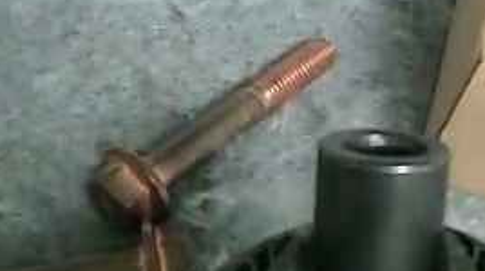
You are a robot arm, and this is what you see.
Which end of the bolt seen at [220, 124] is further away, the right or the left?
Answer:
The right end.
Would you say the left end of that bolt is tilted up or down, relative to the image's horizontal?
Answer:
Down.
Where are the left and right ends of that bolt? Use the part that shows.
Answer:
[98, 212] and [331, 43]
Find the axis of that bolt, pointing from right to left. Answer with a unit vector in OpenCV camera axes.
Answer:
x=-0.67, y=0.52, z=-0.53
